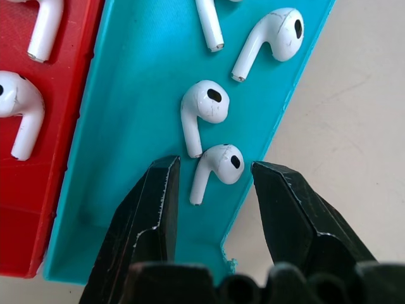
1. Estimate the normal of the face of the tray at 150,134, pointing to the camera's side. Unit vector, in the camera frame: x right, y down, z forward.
[0.23, 0.30, -0.92]
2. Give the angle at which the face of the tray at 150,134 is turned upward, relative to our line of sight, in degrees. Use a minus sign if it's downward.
-14
